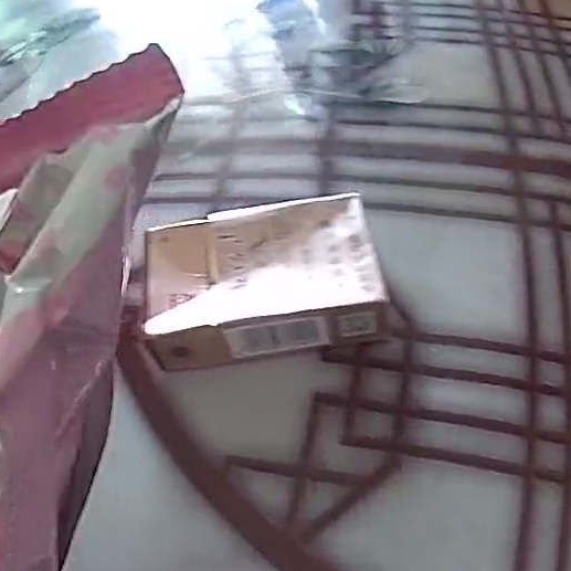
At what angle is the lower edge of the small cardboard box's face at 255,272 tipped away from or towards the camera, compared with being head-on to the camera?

40° towards the camera.

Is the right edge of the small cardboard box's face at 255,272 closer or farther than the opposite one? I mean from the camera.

Closer.

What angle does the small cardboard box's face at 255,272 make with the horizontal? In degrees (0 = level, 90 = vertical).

1°.

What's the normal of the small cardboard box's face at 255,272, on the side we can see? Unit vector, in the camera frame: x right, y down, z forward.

(-0.14, -0.62, -0.77)

